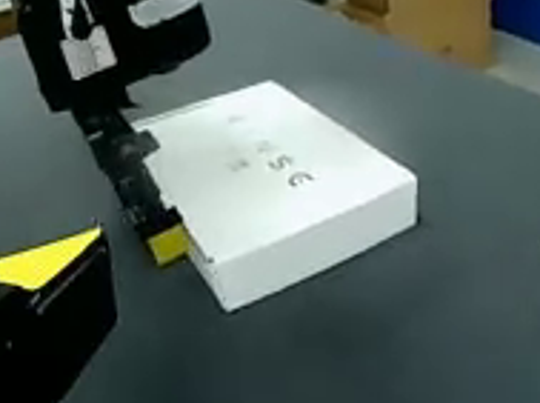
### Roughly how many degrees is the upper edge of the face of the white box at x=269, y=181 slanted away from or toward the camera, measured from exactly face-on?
away from the camera by 57 degrees

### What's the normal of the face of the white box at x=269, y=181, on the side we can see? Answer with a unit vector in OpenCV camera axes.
(-0.15, -0.81, -0.56)

